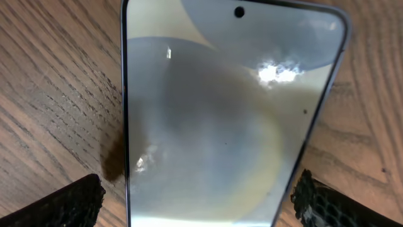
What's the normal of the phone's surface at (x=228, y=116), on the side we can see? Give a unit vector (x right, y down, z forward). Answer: [0.00, 0.36, -0.93]
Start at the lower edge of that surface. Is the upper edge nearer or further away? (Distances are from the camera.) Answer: Nearer.
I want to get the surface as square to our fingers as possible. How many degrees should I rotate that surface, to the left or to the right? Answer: Turn it left by 1 degree.
